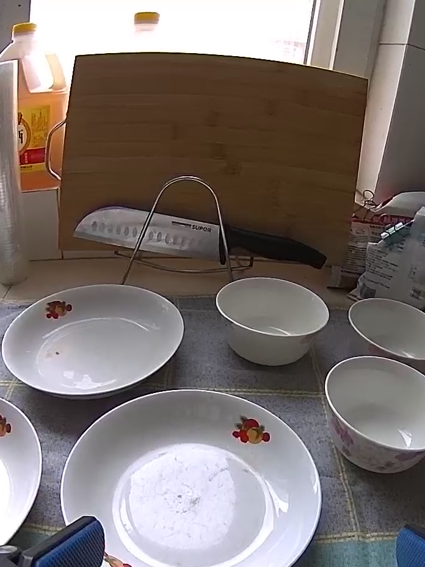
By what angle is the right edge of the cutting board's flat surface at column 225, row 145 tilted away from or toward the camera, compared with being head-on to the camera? away by 3°
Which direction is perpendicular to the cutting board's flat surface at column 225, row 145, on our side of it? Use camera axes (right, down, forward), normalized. x=0.03, y=0.17, z=-0.98
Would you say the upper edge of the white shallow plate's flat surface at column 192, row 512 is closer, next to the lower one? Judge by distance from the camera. no
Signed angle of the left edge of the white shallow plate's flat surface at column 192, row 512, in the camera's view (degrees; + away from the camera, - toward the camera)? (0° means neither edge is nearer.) 0
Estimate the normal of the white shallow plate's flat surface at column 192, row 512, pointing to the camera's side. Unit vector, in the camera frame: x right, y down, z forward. x=0.05, y=-0.88, z=-0.48
